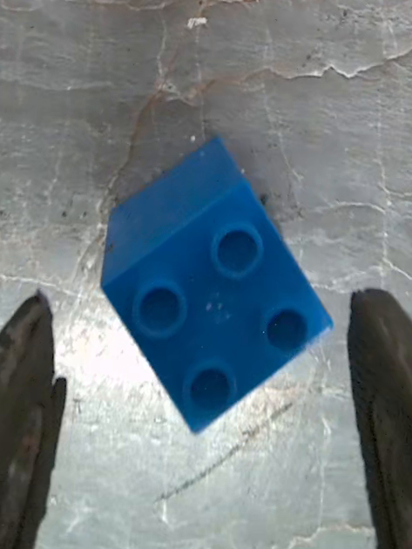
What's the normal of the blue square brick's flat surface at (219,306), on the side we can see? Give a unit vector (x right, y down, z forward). (0.09, 0.35, -0.93)
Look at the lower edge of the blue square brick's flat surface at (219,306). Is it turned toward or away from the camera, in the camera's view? away
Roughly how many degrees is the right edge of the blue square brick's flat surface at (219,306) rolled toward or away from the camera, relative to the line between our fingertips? 5° away
